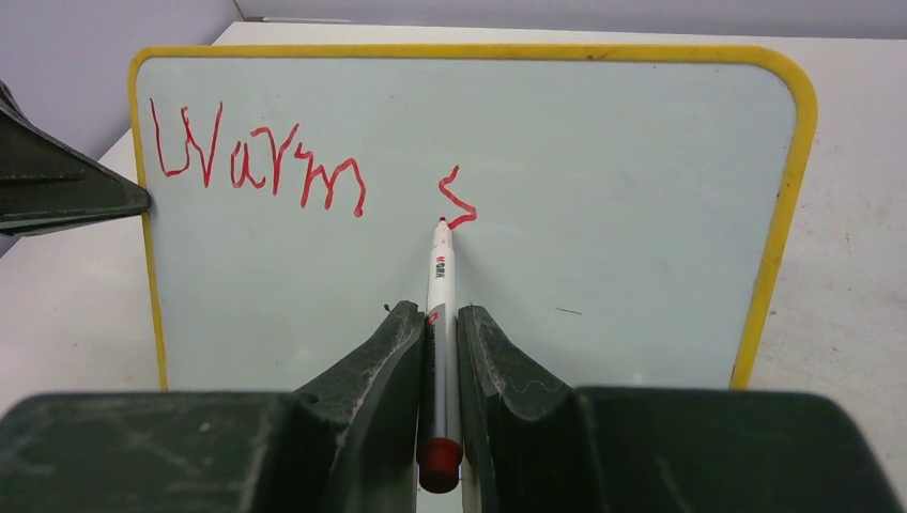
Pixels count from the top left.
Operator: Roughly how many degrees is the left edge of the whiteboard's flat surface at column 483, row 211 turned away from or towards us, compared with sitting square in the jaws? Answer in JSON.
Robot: {"direction": "away", "degrees": 24}
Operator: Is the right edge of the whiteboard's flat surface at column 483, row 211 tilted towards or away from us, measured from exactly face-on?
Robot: Towards
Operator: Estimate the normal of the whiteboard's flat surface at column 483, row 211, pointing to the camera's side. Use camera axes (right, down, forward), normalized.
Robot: (-0.39, 0.20, -0.90)
